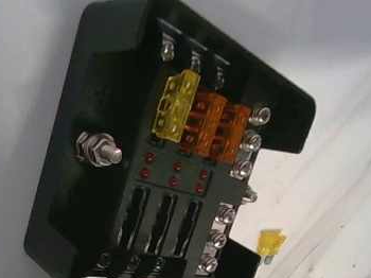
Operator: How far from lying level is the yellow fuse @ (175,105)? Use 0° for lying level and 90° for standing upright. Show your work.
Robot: Ends: upper (189,70); lower (162,138)
Axis, lower to upper (right, down, forward): (0.38, -0.92, 0.08)
Up: (0.65, 0.18, -0.74)
Result: 1 deg.
